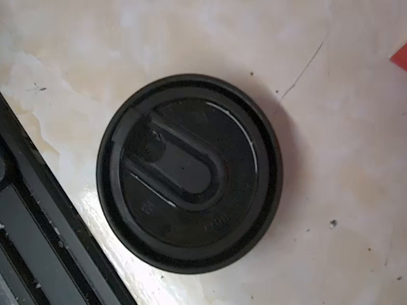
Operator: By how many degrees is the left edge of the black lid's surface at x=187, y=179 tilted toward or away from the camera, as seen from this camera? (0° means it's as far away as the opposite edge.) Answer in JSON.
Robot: {"direction": "away", "degrees": 5}
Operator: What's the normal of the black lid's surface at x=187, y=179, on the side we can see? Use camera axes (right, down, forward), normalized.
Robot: x=-0.04, y=0.04, z=-1.00
